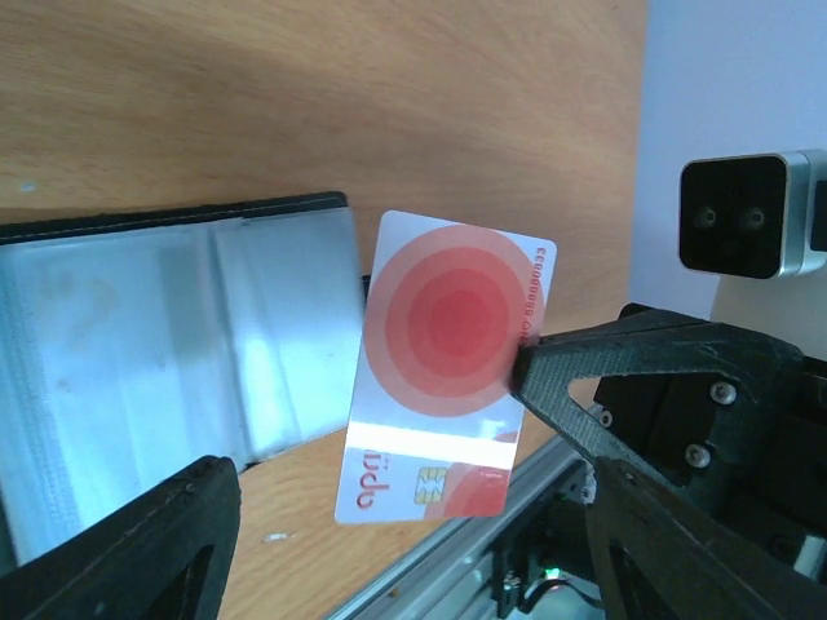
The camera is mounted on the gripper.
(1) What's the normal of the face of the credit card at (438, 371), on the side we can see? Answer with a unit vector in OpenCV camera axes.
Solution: x=0.35, y=0.18, z=-0.92
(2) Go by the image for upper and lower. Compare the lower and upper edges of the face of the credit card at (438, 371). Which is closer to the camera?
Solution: upper
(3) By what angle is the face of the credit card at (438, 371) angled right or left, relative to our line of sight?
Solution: 24° right
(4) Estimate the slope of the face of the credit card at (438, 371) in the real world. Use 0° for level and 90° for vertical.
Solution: 33°
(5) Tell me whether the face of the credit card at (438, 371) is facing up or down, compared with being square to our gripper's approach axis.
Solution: up
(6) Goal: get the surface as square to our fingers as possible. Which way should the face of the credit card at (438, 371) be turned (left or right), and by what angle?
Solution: turn it 22° left
